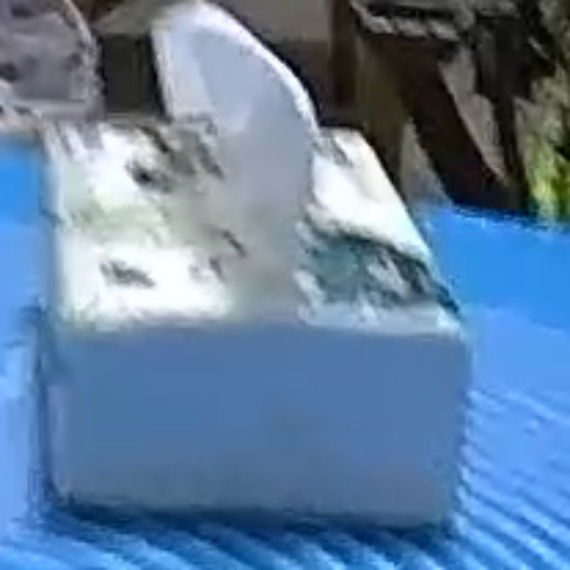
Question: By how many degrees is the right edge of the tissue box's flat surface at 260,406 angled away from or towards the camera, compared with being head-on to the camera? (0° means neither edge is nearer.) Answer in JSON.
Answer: {"direction": "away", "degrees": 6}

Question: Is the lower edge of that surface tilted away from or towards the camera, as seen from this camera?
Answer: away

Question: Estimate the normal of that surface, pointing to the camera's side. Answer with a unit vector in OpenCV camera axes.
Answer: x=0.11, y=0.30, z=-0.95

